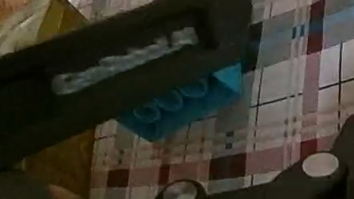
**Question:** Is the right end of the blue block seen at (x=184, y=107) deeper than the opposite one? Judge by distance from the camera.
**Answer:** No

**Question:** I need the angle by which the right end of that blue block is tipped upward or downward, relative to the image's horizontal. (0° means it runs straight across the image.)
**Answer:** 24 deg up

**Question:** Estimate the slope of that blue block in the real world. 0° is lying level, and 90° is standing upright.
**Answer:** 8 deg

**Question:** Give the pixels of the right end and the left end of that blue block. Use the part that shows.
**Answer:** (x=246, y=79) and (x=124, y=134)

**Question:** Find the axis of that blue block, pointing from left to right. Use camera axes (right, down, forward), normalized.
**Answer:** [0.74, -0.34, -0.58]

